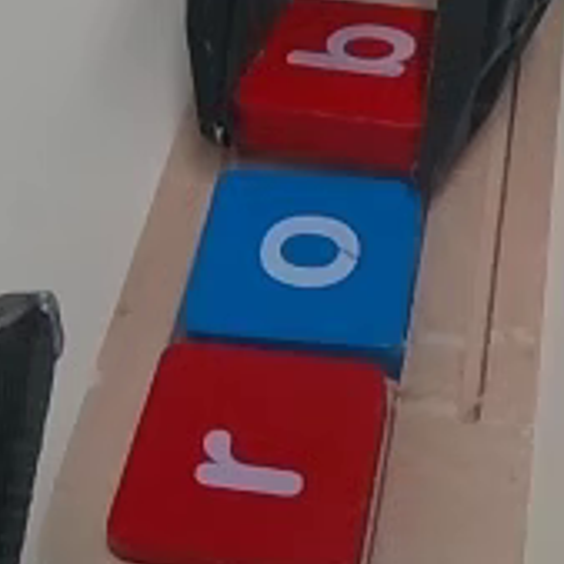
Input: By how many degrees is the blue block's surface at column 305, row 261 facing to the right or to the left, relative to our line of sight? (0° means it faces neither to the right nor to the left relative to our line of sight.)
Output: to the left by 4°
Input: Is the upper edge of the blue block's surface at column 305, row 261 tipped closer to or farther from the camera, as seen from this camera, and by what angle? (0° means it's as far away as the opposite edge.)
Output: farther from the camera by 39°
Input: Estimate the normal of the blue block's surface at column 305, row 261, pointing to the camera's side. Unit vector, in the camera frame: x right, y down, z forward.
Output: [-0.07, -0.61, -0.79]
